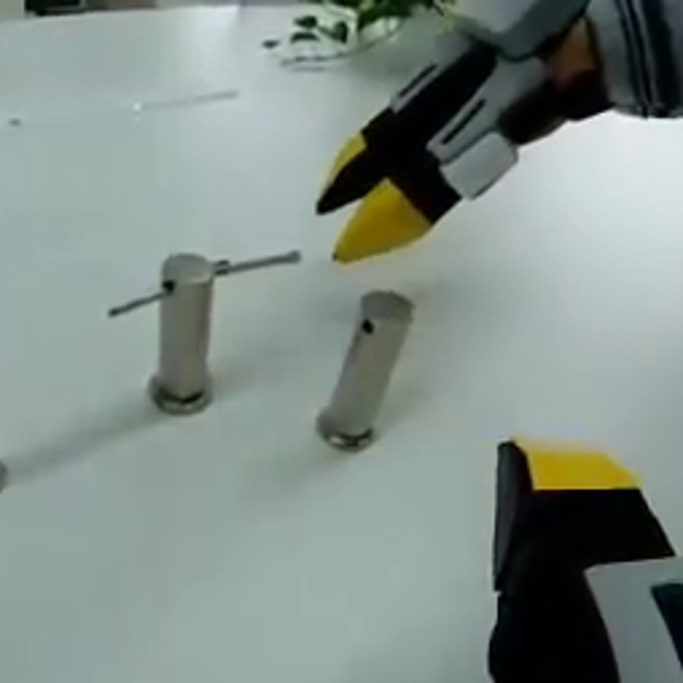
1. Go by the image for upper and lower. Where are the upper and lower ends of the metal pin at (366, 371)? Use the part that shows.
(394, 293) and (336, 448)
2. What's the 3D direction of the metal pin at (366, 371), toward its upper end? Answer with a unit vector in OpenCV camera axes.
x=0.23, y=-0.76, z=-0.61
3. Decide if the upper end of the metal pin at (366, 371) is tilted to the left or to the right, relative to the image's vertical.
right
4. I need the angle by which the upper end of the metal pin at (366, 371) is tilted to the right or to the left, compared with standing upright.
right by 1 degree
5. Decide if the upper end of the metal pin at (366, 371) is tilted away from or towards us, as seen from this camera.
towards
